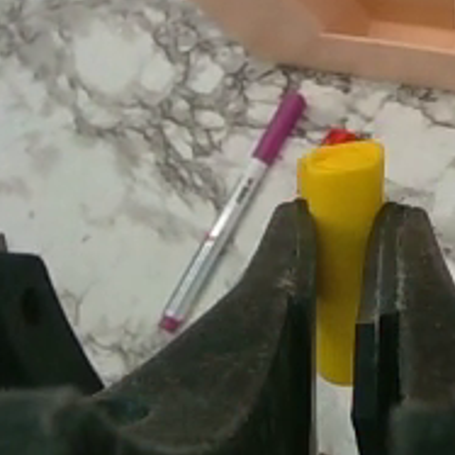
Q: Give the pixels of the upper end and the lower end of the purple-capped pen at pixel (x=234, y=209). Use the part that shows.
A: (x=299, y=93) and (x=165, y=330)
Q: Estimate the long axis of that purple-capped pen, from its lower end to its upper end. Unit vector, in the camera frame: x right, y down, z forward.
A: (0.48, -0.87, 0.07)
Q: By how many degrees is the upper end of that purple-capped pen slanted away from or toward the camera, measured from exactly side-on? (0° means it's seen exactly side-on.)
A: away by 5 deg
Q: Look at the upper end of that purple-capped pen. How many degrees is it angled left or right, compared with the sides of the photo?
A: right by 29 deg
